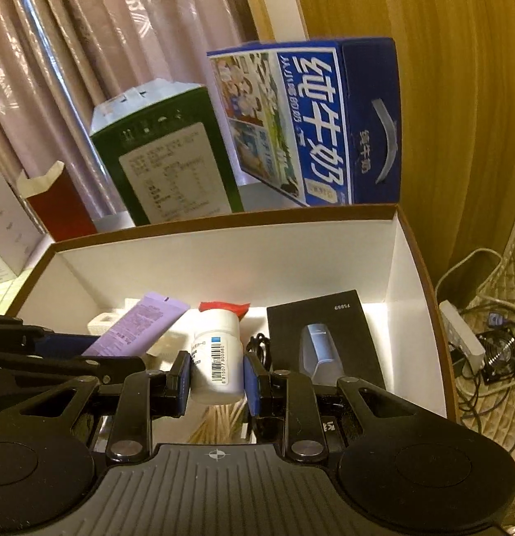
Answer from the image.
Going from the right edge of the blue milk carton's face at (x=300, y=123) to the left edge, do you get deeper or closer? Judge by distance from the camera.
deeper
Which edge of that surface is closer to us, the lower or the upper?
the upper edge
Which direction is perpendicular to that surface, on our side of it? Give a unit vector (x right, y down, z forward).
x=-0.84, y=0.48, z=-0.27
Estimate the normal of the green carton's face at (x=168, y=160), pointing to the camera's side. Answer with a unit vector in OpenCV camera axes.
x=0.42, y=0.58, z=-0.70
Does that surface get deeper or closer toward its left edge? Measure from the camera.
closer
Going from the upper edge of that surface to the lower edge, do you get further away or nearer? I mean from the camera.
further away
